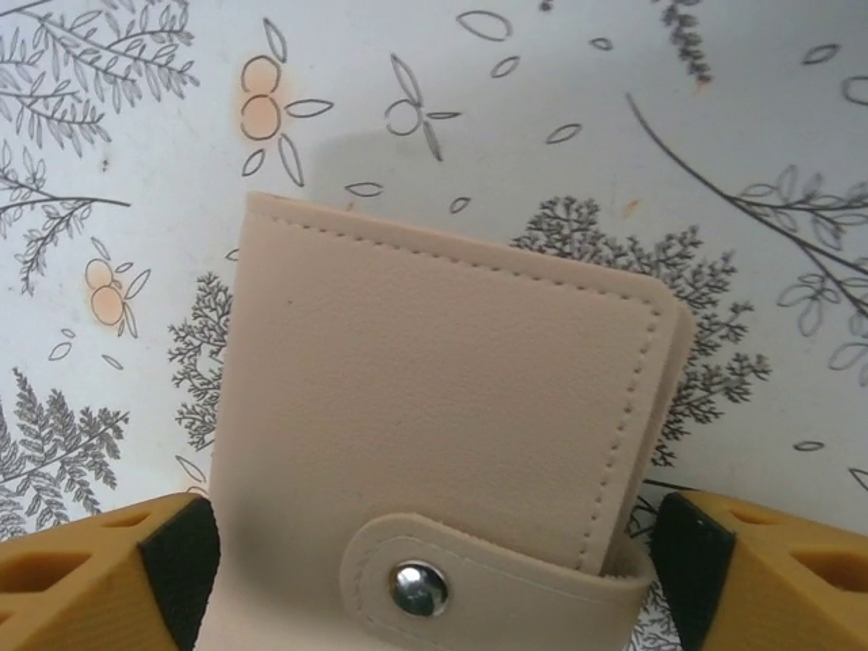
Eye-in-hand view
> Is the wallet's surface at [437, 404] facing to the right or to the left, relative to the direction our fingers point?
left
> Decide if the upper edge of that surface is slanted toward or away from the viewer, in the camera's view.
toward
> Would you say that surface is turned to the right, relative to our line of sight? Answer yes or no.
no
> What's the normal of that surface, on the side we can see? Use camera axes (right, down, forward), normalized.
[-0.26, 0.16, -0.95]
